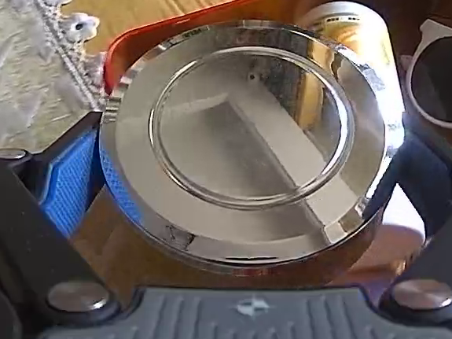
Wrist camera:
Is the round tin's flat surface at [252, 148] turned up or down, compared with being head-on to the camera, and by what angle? up by 28°
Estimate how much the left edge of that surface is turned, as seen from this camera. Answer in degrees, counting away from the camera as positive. 2
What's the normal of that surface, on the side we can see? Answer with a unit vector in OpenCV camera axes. (-0.07, -0.44, -0.89)
